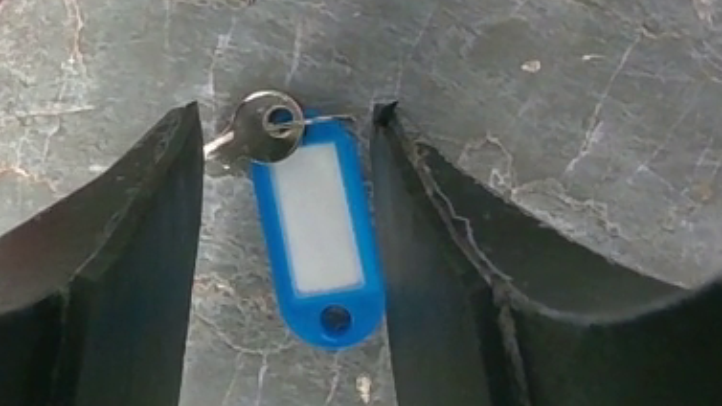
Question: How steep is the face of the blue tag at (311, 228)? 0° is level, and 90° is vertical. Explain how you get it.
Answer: Normal (right, down, forward): (0.09, 0.18, -0.98)
Up: (0.08, 0.23, -0.97)
Result: 3°.

